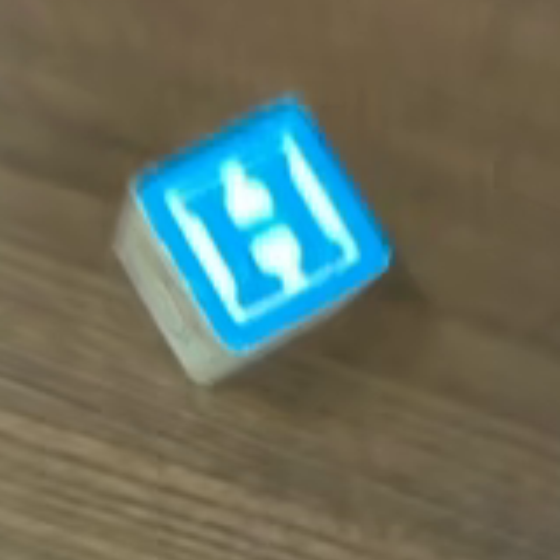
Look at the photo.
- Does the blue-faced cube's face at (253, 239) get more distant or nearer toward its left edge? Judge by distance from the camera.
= Nearer
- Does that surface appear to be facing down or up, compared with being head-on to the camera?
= Up
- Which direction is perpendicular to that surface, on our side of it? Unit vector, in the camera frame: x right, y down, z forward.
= [0.22, -0.25, -0.94]
